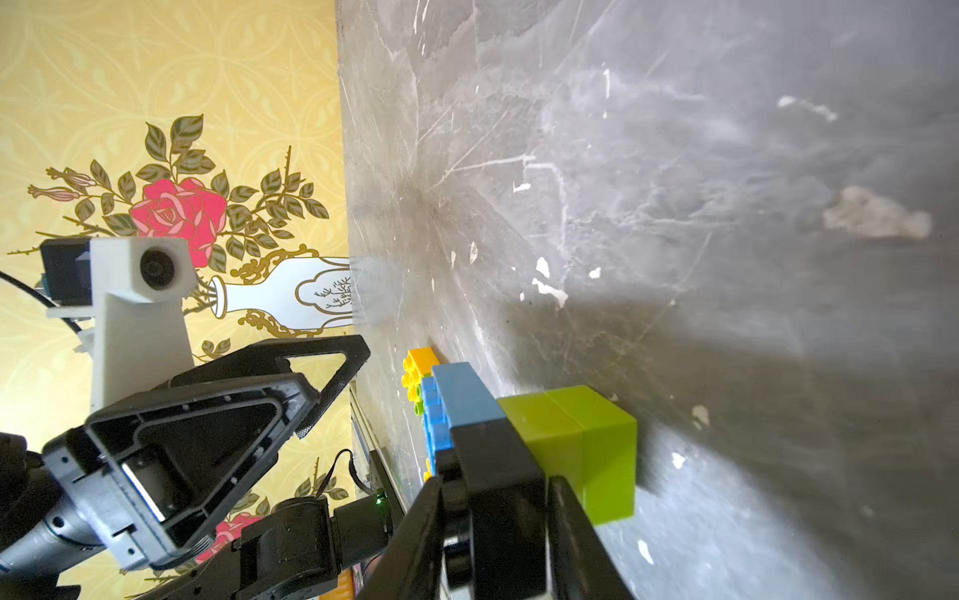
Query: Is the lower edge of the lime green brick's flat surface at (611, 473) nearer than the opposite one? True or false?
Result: False.
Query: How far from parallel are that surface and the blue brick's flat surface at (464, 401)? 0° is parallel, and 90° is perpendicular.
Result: 87°.
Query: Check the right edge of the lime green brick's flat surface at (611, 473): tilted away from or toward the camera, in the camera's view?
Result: Away.
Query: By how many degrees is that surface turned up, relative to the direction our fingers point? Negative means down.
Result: 22
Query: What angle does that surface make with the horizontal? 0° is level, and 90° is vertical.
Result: 76°.
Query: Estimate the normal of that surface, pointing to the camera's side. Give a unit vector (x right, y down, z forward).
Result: x=0.30, y=0.08, z=-0.95
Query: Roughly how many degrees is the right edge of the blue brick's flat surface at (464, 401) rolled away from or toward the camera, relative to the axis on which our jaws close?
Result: 3° toward.
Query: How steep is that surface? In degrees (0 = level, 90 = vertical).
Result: 87°.
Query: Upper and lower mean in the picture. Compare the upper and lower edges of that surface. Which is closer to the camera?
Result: Lower.
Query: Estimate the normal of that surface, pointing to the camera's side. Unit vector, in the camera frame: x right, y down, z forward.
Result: x=-0.05, y=-0.99, z=-0.16
